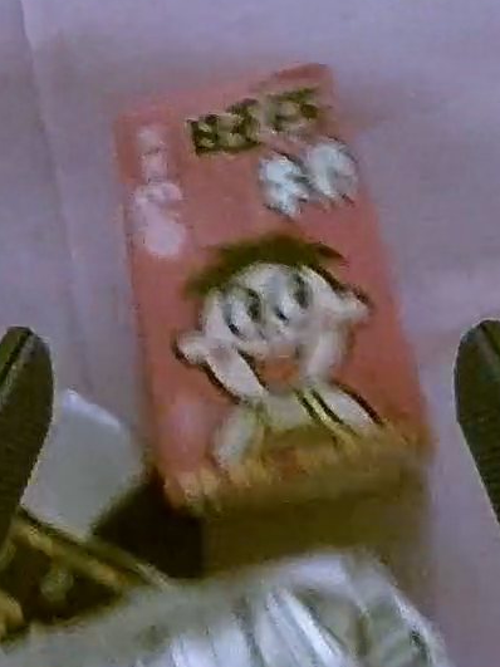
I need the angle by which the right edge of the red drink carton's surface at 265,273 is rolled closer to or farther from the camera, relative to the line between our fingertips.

10 degrees closer.

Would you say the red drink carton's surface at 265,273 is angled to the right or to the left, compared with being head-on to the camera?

Left.

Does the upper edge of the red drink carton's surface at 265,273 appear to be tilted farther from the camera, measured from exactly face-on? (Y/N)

Y

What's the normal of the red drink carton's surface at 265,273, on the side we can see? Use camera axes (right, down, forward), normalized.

(-0.17, -0.37, -0.91)

